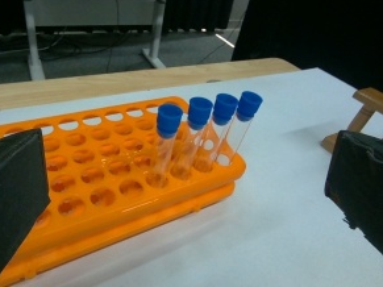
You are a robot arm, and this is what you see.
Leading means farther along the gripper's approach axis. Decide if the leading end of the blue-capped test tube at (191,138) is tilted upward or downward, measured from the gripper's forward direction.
Down
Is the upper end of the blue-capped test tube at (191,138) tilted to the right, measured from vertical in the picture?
Yes
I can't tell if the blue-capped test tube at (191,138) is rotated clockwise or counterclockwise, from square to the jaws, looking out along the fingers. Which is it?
CW
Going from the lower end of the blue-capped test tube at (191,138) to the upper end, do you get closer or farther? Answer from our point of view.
Closer
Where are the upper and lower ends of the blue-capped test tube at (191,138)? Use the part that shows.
(204,98) and (178,178)
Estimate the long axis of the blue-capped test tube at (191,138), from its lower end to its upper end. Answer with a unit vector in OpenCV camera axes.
(0.23, -0.70, -0.68)
